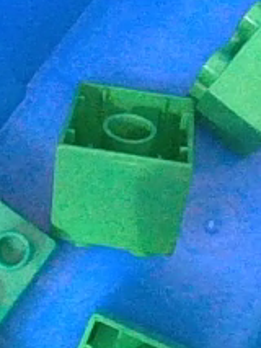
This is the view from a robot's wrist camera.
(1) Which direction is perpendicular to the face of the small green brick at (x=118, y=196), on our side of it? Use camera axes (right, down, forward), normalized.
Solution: x=-0.10, y=0.41, z=-0.91
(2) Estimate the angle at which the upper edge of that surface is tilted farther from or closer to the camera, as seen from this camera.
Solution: 26 degrees closer
